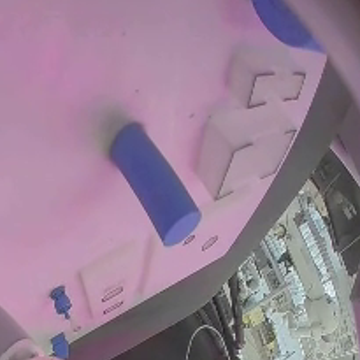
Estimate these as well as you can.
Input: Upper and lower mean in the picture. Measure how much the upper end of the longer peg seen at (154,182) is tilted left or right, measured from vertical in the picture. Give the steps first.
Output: Ends: upper (118,130); lower (186,238)
Result: Left by 32°
